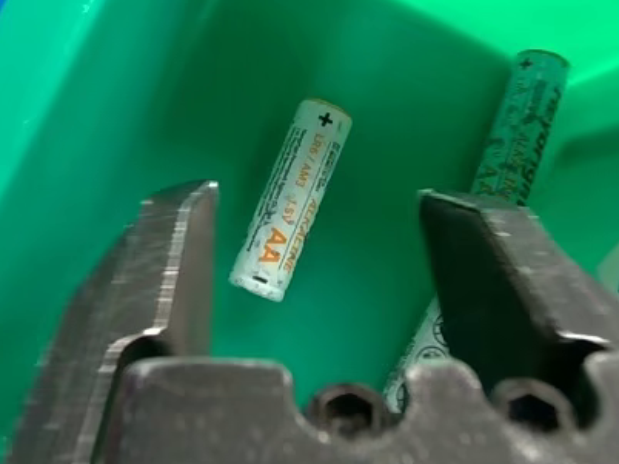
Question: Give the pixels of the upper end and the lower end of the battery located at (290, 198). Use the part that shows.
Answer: (327, 103) and (253, 293)

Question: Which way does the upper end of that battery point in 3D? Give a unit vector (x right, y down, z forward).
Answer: x=0.35, y=-0.93, z=0.14

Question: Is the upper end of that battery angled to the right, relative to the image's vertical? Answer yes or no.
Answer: Yes.

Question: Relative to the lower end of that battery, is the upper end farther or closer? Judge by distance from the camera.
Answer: Farther.

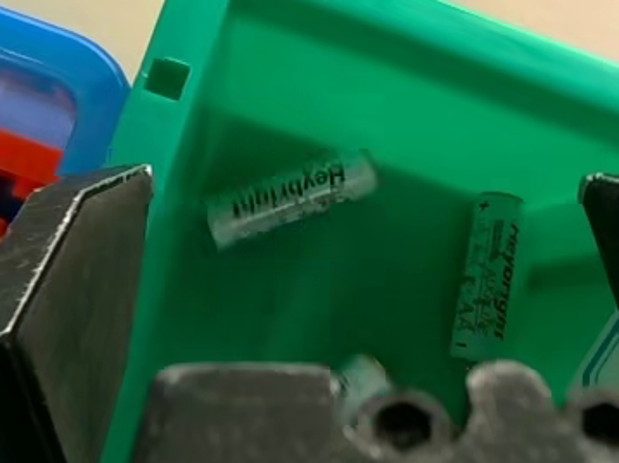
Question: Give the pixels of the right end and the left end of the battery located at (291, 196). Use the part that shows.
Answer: (373, 166) and (209, 226)

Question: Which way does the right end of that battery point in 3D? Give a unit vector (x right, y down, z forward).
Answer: x=0.92, y=-0.35, z=0.19

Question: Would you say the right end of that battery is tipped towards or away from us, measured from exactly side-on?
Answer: Away.

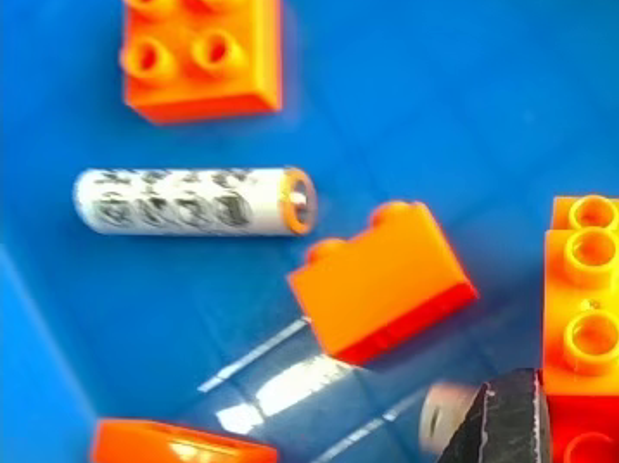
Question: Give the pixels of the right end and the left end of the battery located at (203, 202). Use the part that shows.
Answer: (315, 201) and (75, 204)

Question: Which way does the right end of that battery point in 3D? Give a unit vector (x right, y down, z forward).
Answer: x=0.92, y=-0.04, z=-0.39

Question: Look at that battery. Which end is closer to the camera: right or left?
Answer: Right.

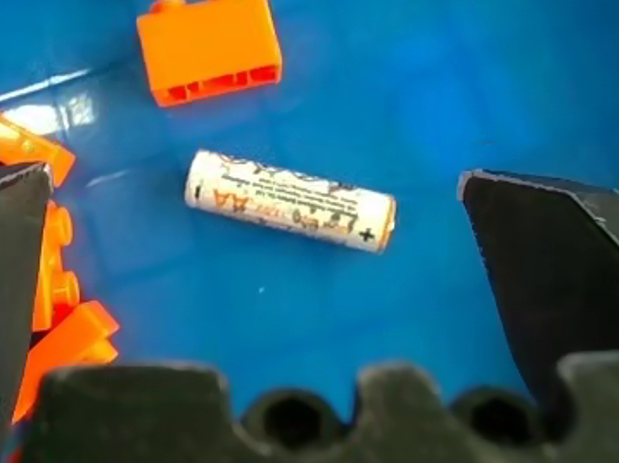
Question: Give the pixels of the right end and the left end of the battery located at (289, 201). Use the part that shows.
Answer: (392, 230) and (188, 174)

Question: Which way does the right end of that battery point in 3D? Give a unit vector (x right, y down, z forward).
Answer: x=0.96, y=0.27, z=0.02

